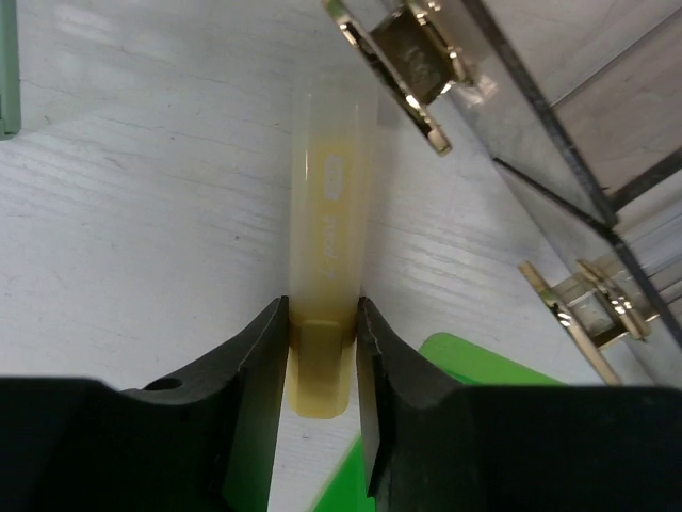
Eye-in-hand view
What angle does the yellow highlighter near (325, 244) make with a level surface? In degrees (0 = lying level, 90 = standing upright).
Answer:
6 deg
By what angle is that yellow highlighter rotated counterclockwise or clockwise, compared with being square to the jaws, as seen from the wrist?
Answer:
3 deg clockwise
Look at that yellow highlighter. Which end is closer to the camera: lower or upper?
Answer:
upper
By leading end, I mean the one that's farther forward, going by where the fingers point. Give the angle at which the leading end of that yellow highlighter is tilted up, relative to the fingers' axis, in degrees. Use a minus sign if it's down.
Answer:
57
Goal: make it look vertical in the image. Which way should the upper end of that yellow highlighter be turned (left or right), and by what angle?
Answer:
turn it 2 deg left
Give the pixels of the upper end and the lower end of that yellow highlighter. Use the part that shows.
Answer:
(331, 66) and (319, 417)
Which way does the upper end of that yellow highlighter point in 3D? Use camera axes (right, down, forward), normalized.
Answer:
x=0.04, y=-0.95, z=-0.30
